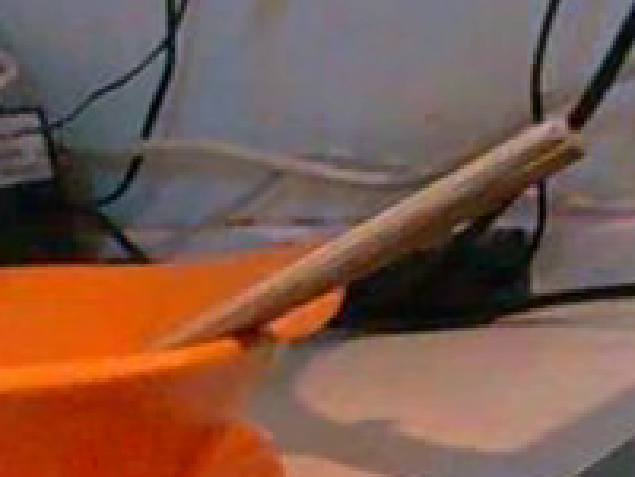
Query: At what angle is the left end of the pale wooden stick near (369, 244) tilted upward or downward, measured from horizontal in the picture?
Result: 28° downward
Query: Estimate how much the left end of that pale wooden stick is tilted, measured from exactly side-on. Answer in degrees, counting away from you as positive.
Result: 21
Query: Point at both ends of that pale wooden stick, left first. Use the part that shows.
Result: (161, 357) and (575, 133)
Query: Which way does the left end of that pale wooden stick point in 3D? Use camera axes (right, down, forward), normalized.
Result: [-0.81, 0.45, 0.38]
